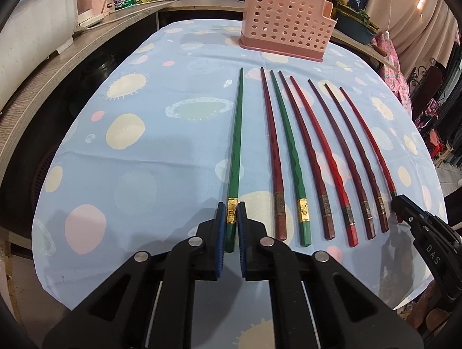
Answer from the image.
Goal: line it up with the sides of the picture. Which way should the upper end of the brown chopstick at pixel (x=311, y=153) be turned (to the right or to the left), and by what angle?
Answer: Turn it 17 deg to the right.
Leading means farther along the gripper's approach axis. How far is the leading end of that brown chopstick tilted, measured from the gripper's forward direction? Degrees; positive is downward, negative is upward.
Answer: -43
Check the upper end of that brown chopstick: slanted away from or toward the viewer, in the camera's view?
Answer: Away from the viewer.
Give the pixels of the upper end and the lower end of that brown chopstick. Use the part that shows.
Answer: (x=279, y=71) and (x=330, y=239)
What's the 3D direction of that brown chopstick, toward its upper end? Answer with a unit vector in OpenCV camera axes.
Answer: (-0.03, -0.89, 0.45)
